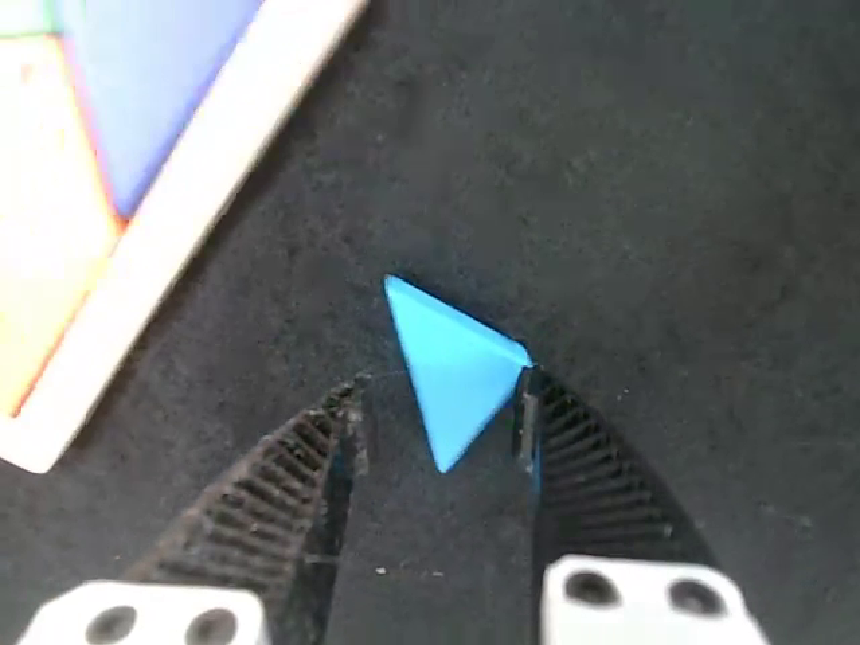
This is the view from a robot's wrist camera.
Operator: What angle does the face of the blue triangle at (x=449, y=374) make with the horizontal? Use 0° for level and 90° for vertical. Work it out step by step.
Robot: Normal (right, down, forward): (0.03, 0.39, -0.92)
Up: (0.08, 0.38, -0.92)
Result: 3°.
